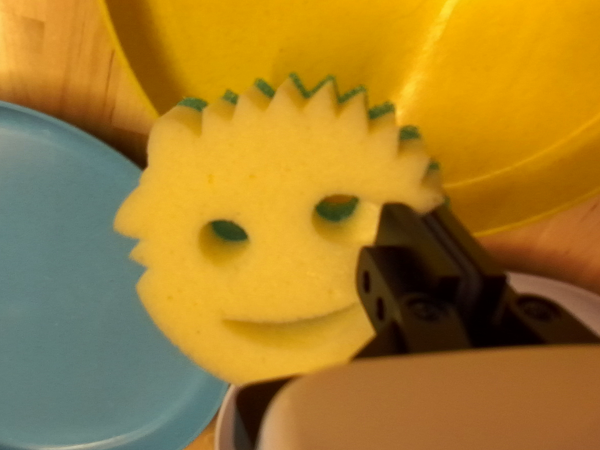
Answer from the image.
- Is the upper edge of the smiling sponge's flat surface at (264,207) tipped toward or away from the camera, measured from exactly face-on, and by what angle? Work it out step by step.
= Normal (right, down, forward): (0.11, 0.36, -0.93)
Result: Toward by 19 degrees
